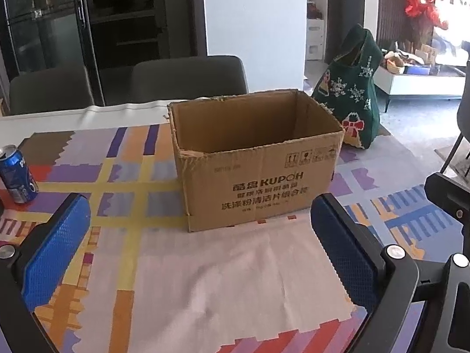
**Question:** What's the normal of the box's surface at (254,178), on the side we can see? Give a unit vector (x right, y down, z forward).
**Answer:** x=0.25, y=0.67, z=-0.70

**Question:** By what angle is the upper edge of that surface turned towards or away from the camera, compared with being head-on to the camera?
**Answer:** 45° towards

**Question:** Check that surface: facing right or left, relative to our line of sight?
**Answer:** Right

